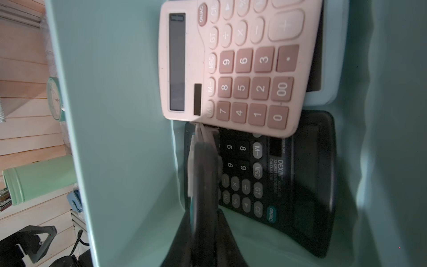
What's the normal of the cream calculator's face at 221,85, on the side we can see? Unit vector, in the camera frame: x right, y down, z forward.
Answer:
(-0.58, 0.15, -0.80)
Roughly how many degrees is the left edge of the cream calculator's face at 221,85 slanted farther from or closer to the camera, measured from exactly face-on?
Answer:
33° farther
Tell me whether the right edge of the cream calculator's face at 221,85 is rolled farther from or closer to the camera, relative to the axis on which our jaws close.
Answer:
closer
